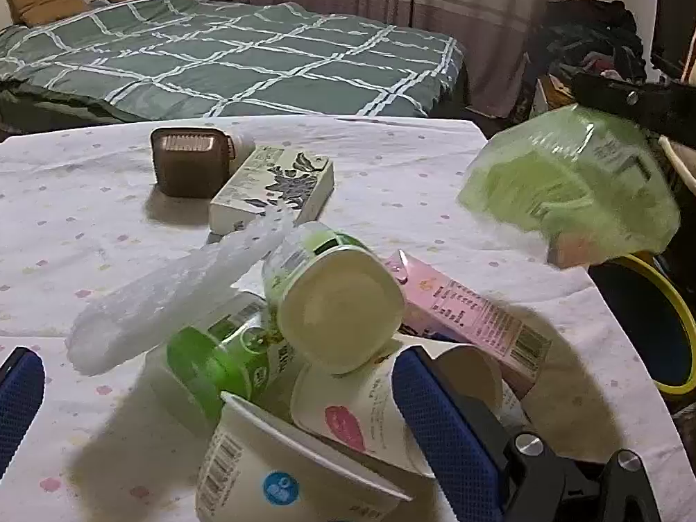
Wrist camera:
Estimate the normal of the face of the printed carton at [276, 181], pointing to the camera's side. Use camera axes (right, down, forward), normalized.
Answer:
(0.17, -0.75, -0.64)
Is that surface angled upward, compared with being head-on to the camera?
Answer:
yes
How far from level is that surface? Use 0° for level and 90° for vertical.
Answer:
1°
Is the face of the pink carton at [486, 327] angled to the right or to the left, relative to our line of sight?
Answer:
to the right
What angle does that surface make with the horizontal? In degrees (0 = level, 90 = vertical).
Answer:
3°
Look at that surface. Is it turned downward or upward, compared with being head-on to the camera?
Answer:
upward
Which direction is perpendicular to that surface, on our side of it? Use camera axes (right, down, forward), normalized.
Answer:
(0.14, -0.72, -0.68)
